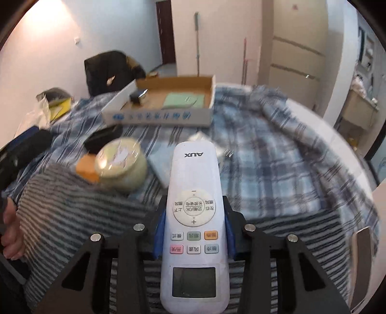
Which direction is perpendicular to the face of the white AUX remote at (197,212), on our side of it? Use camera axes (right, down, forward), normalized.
x=-0.10, y=-0.69, z=-0.72

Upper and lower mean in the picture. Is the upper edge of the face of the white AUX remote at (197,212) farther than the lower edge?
yep

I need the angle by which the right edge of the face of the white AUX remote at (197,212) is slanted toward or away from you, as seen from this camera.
5° toward

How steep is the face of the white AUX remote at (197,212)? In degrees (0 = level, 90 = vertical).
3°

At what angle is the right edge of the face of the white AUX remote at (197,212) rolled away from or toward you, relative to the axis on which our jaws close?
6° toward

